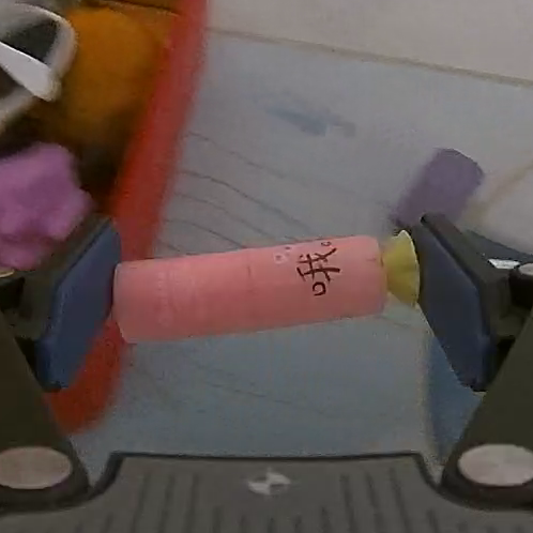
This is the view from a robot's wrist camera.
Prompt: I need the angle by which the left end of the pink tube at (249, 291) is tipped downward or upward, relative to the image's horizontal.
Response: 5° downward

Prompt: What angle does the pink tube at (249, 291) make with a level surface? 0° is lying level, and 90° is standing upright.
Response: 5°

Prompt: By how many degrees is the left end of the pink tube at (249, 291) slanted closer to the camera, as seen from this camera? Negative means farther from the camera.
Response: 3

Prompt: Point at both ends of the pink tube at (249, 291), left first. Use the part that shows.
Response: (113, 301) and (385, 276)

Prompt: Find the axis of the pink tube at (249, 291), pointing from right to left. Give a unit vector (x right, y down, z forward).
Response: [-0.99, 0.09, -0.08]

